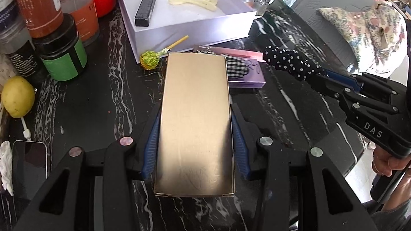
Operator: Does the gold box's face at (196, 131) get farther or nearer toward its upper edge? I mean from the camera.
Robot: Farther.
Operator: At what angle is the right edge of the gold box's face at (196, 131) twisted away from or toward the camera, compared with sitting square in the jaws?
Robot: 4 degrees away.
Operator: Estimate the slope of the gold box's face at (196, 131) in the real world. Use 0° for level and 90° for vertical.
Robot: 10 degrees.
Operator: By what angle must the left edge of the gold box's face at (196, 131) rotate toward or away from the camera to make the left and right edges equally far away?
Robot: Turn it 6 degrees away from the camera.
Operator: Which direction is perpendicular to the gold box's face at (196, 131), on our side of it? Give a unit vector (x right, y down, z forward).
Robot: x=0.15, y=-0.29, z=-0.95
